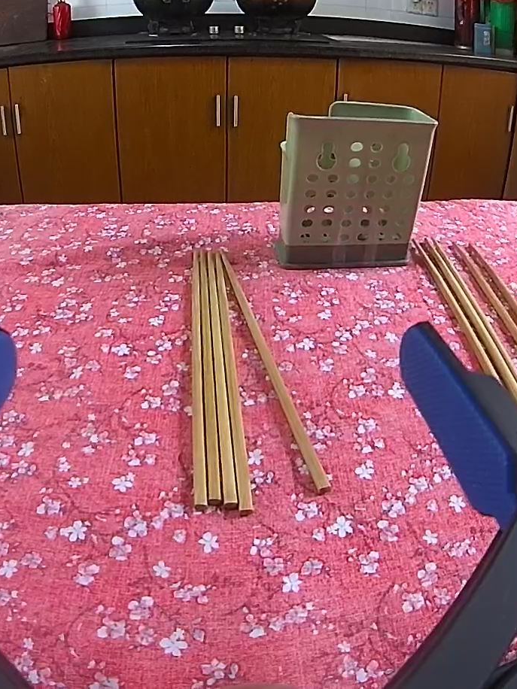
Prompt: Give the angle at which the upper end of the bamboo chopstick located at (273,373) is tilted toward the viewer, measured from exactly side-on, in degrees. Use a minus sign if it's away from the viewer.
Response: -47

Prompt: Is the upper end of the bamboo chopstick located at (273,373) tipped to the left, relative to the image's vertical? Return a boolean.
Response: True

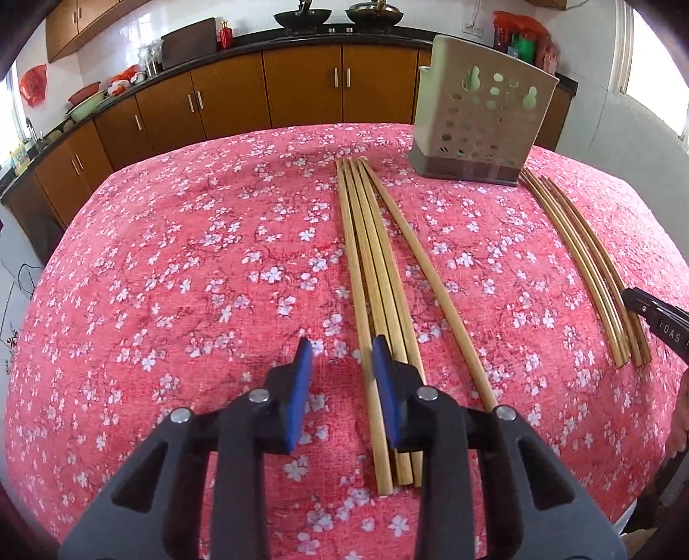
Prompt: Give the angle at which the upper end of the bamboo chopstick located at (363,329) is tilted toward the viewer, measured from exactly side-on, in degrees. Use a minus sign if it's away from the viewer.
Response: -40

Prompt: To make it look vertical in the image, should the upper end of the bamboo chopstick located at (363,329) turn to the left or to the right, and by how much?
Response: Turn it right by 8 degrees

